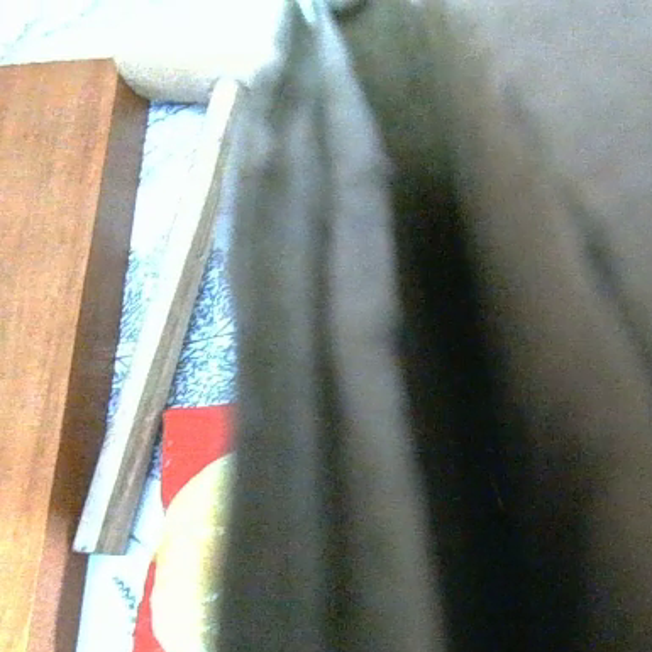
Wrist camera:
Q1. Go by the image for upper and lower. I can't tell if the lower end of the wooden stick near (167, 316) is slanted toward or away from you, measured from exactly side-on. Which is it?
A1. Toward

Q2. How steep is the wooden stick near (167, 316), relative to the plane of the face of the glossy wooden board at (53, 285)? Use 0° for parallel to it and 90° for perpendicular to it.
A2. 2°

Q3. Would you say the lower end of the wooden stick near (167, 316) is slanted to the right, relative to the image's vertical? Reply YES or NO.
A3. NO

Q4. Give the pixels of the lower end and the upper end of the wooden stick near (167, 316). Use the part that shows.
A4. (100, 553) and (235, 82)

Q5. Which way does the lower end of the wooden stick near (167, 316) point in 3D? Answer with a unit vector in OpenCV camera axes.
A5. (-0.19, 0.91, -0.37)

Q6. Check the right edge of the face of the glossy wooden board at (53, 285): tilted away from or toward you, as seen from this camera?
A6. Toward

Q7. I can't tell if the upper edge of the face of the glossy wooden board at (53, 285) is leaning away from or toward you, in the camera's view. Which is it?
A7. Away

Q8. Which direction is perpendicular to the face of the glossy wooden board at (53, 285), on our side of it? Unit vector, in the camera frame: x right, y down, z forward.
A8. (-0.28, -0.45, -0.85)

